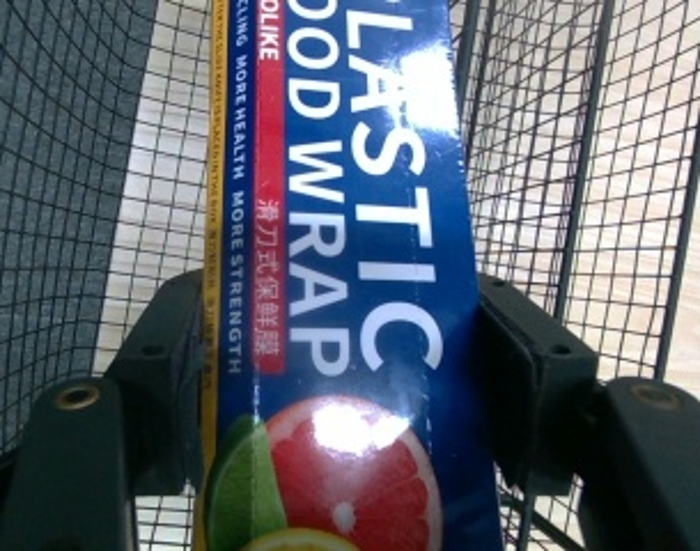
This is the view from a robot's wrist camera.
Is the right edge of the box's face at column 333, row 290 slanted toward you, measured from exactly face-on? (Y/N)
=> N
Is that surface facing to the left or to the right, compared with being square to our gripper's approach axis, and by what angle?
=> 11 degrees right
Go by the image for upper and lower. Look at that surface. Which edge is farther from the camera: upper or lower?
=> Upper
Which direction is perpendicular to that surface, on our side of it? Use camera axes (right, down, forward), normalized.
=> [0.29, -0.23, -0.93]
